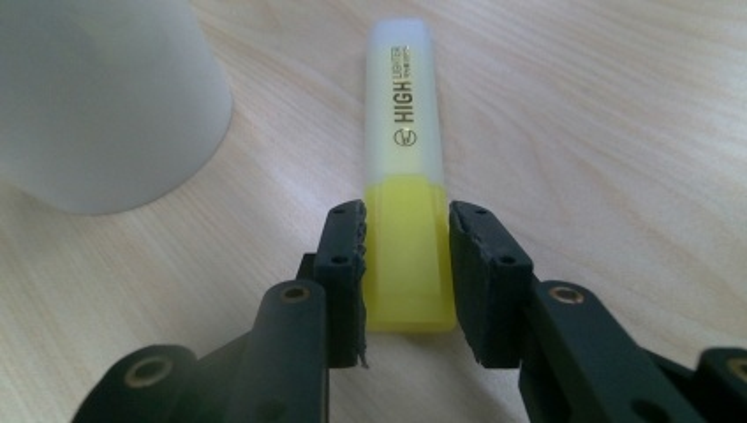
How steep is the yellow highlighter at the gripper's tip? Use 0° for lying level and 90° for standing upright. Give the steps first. Ends: lower [412, 331]; upper [395, 19]
Axis, upper to lower (right, down, forward): (0.01, 0.90, -0.43)
Up: (-0.06, -0.47, -0.88)
Result: 2 deg
